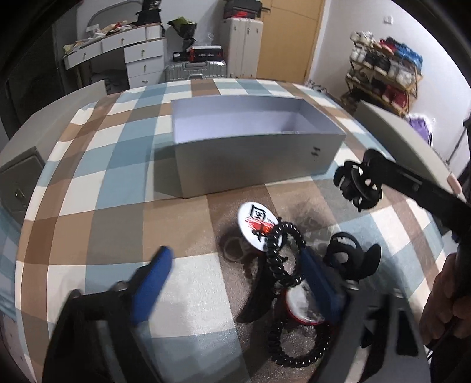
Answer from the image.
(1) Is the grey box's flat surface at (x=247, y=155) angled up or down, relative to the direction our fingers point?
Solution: Down
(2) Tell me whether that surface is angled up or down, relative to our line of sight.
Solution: Down
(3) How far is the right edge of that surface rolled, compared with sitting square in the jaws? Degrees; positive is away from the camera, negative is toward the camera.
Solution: 17
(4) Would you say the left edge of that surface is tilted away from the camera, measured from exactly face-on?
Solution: No
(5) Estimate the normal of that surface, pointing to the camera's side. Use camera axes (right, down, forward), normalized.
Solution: [0.29, 0.75, -0.59]
